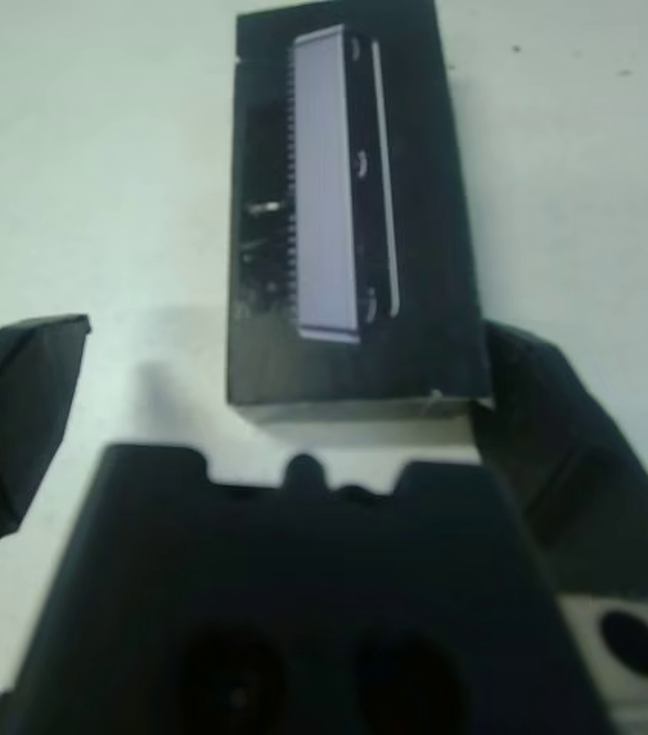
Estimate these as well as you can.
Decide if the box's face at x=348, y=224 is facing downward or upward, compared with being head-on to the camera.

up

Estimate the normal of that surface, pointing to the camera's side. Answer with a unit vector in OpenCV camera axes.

[-0.08, -0.27, -0.96]

